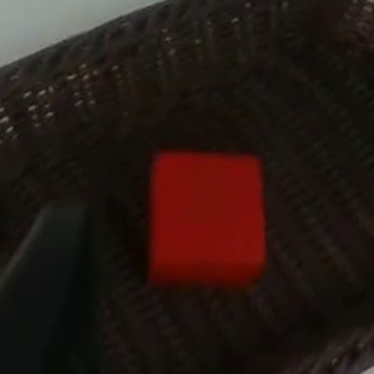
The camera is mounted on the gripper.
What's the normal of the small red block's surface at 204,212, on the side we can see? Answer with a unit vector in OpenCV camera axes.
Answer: [0.10, -0.33, -0.94]
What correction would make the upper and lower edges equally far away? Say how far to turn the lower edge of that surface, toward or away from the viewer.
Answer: turn it 18 deg away from the viewer
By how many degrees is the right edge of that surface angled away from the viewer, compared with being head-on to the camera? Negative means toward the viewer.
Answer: 7
